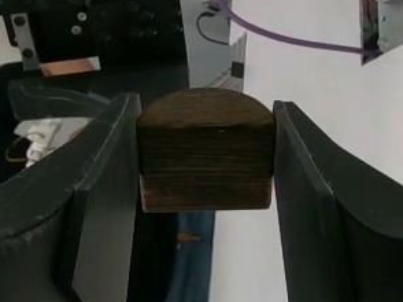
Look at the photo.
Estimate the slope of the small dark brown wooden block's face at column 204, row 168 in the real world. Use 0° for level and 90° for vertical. 81 degrees
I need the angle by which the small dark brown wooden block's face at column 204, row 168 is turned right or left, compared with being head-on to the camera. Left by 1 degree
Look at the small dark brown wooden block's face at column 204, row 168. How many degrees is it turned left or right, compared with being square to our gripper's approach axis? Left by 1 degree
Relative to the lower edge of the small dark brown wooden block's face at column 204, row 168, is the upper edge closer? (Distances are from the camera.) Yes
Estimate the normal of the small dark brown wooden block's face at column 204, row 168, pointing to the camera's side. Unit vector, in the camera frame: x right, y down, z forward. [-0.02, 0.63, -0.78]
